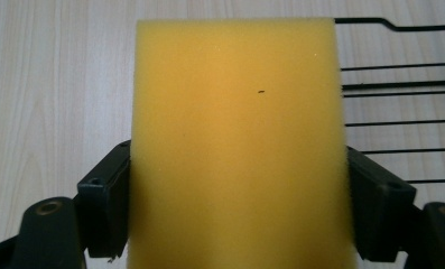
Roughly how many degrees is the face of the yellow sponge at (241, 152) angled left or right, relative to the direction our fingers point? 1° left.
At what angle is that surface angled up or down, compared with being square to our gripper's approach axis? 23° up.
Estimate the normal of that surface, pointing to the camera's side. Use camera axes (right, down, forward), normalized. [0.05, -0.08, -1.00]
